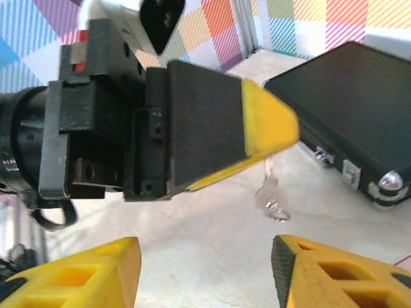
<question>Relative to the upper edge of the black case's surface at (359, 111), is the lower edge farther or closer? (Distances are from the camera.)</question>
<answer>Closer.</answer>
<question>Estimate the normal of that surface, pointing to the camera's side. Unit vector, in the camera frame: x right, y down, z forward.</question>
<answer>[-0.31, -0.67, -0.67]</answer>
